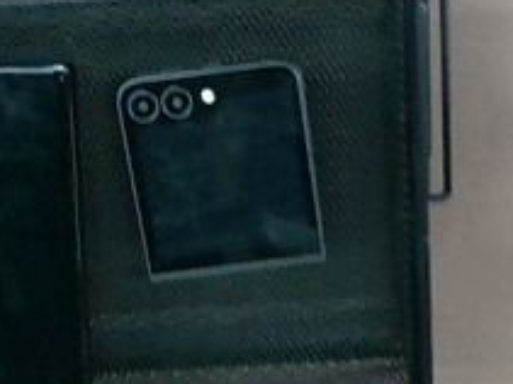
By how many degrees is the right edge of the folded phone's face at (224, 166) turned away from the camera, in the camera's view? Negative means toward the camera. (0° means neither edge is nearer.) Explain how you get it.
Normal (right, down, forward): [-0.03, 0.31, -0.95]
Result: -4
